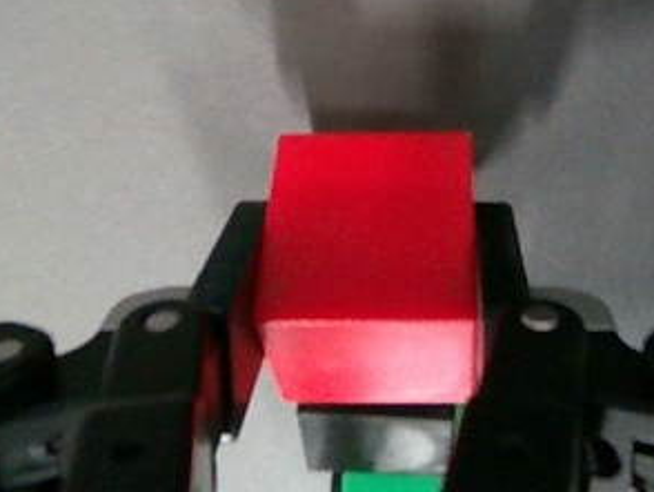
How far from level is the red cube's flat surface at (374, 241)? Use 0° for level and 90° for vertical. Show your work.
Normal (right, down, forward): [-0.12, -0.39, -0.91]
Up: [-0.09, 0.84, -0.53]
Result: 80 degrees
